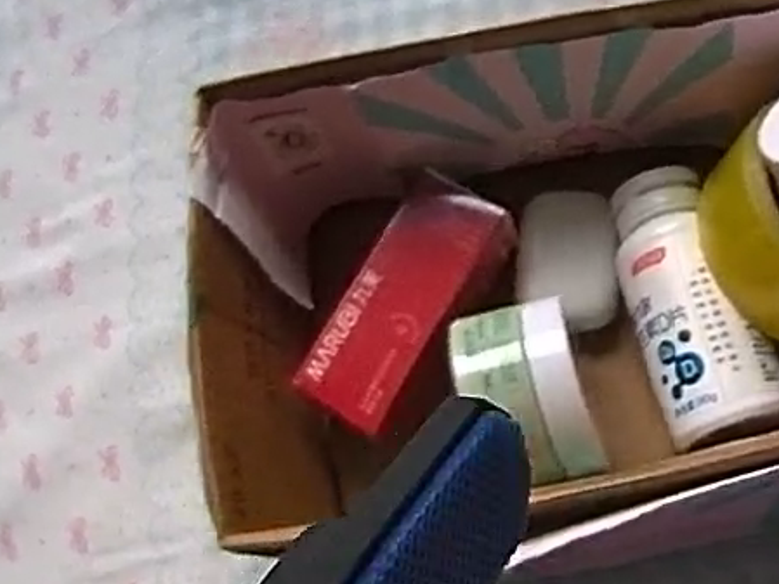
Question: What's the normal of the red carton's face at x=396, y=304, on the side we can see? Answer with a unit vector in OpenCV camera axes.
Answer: x=-0.26, y=-0.35, z=-0.90

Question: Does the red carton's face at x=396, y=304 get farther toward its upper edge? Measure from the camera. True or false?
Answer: true

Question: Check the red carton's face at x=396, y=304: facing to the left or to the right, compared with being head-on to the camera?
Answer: left

